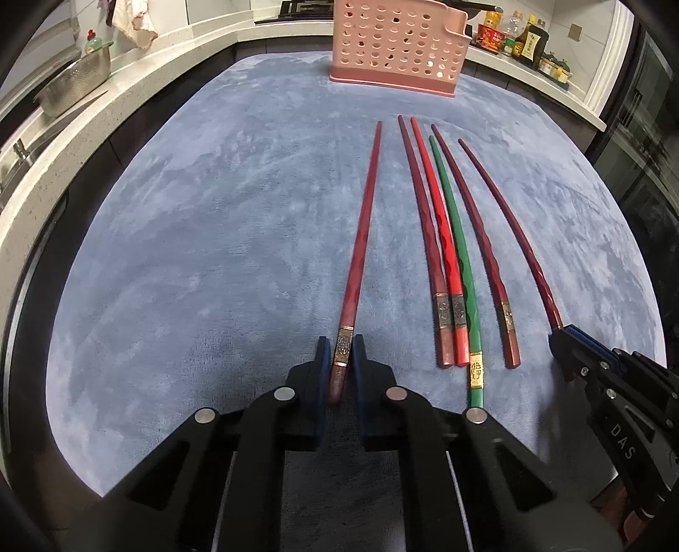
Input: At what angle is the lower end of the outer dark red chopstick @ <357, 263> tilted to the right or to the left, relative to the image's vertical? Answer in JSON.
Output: {"direction": "left", "degrees": 10}
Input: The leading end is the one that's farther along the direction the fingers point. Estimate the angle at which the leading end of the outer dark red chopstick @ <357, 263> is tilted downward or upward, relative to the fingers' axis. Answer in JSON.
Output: {"direction": "up", "degrees": 46}
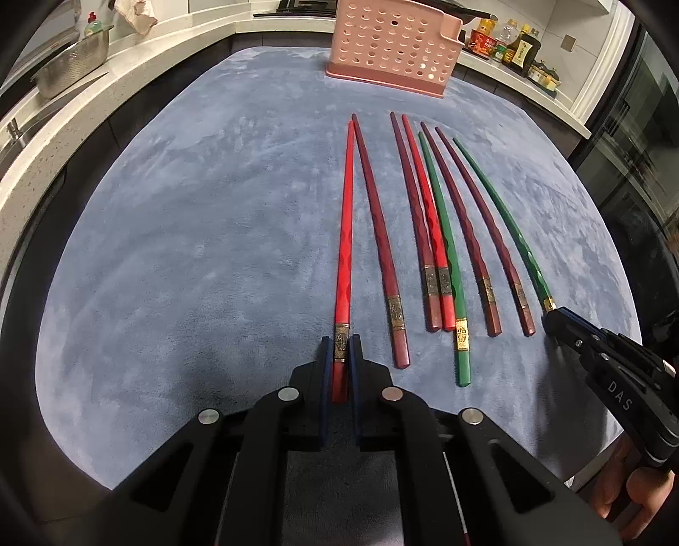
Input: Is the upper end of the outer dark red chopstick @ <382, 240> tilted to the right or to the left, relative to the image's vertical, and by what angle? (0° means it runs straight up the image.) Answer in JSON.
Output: {"direction": "left", "degrees": 11}
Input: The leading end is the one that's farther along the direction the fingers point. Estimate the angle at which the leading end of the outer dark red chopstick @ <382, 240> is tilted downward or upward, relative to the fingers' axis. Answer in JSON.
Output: {"direction": "up", "degrees": 48}
